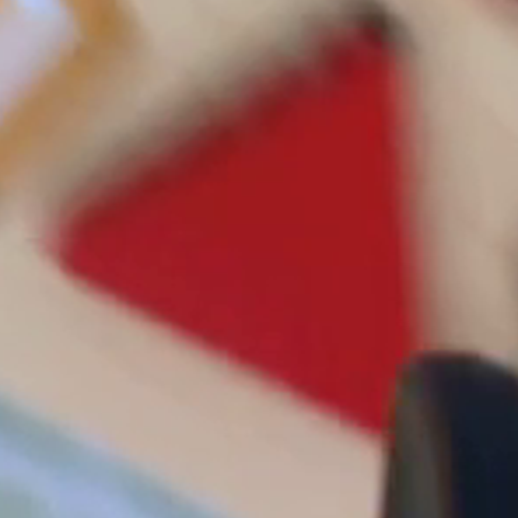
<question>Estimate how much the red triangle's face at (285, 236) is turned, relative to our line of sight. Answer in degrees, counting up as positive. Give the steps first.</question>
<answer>Normal (right, down, forward): (0.06, 0.16, -0.98)
Result: -9</answer>
